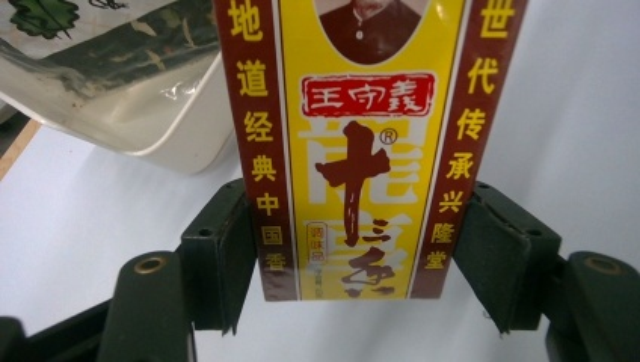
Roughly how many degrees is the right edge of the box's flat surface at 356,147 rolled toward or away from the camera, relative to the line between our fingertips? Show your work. Normal (right, down, forward): x=-0.02, y=0.52, z=-0.86
Line between the fingertips: x=1.00, y=0.00, z=0.00
Result: toward by 1 deg
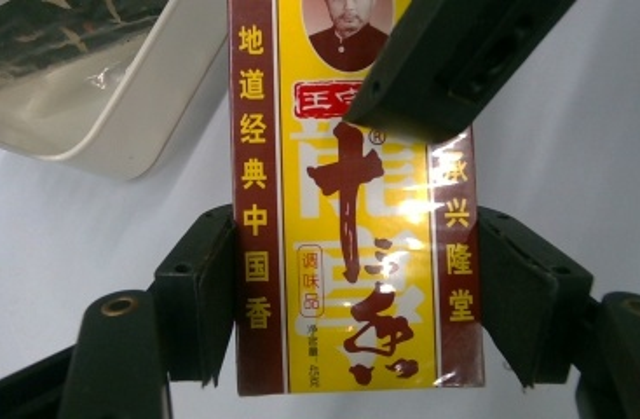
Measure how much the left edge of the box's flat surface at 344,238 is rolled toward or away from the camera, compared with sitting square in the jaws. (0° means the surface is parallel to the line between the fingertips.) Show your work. Normal (right, down, forward): x=-0.02, y=-0.02, z=-1.00
Line between the fingertips: x=1.00, y=0.00, z=0.02
Result: away by 2 deg
